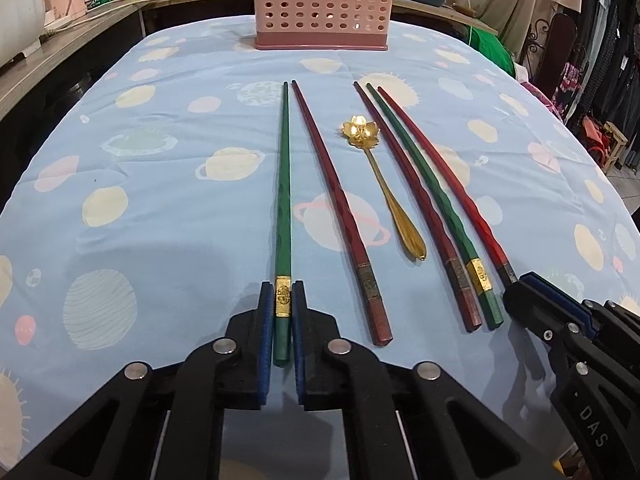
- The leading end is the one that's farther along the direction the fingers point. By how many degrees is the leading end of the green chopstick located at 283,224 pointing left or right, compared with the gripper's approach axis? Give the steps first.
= Ends: upper 285,81; lower 281,366
Axis, lower to upper (right, down, forward): [-0.07, -0.82, 0.57]
Fingers: [-0.13, -0.35, 0.93]
Result: 1 degree right
